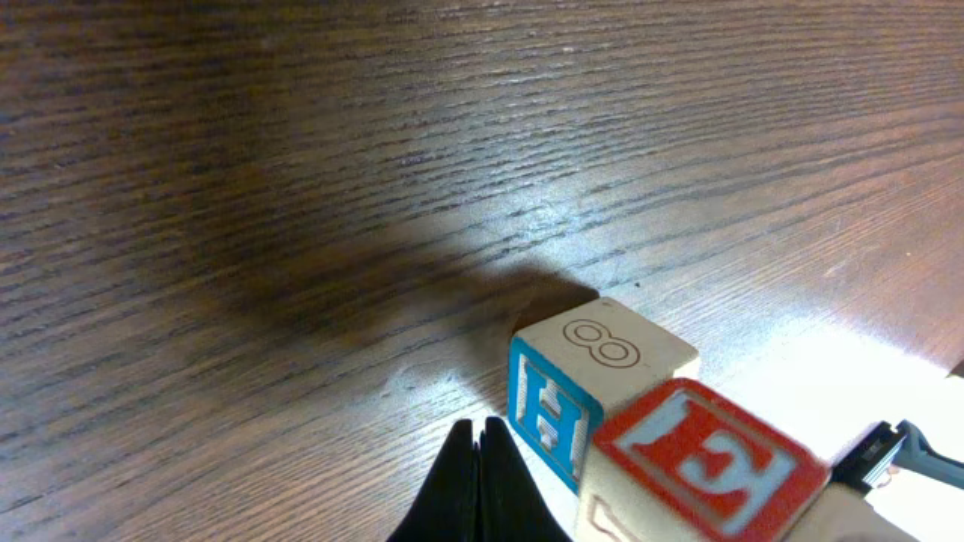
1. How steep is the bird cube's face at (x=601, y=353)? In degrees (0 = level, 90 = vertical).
88 deg.
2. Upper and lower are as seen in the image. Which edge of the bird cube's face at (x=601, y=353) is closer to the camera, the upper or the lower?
The lower edge.
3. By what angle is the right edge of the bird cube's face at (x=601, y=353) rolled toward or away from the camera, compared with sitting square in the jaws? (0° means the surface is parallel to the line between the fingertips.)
0 deg.
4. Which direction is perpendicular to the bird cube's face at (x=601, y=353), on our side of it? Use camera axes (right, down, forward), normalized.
[0.01, -0.87, -0.49]
